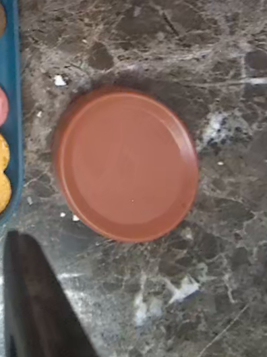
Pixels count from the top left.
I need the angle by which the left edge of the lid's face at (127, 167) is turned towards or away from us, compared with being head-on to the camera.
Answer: 15° towards
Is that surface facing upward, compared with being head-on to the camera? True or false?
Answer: False
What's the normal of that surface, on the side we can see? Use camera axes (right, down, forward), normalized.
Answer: (0.27, 0.17, -0.95)
